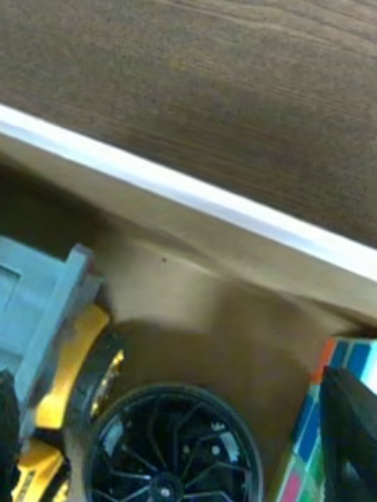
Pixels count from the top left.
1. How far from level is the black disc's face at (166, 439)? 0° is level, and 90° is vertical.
6 deg.
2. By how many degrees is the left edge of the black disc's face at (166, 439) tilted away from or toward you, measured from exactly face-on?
Toward by 1 deg.
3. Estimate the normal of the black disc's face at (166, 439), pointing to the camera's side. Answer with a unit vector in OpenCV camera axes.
[0.05, -0.20, -0.98]
